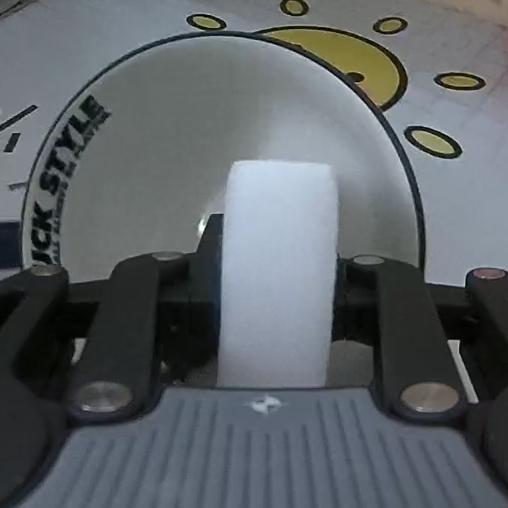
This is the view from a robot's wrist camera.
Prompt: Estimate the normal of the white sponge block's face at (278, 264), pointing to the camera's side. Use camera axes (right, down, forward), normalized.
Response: [-0.08, -0.05, -1.00]

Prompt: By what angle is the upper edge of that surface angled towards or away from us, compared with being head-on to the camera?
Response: away by 2 deg

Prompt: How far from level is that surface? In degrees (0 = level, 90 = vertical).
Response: 38 deg

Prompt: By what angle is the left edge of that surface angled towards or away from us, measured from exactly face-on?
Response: away by 2 deg

